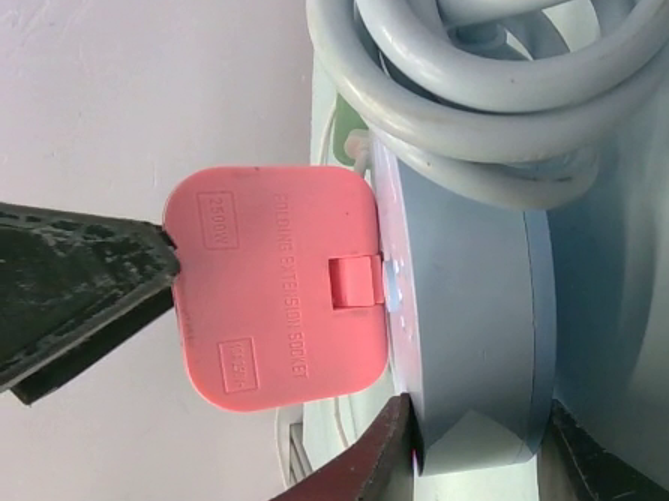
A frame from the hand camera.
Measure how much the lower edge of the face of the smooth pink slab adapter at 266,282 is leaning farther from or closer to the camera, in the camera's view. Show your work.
Normal (right, down, forward): (0.10, -0.10, -0.99)
Result: 3 degrees closer

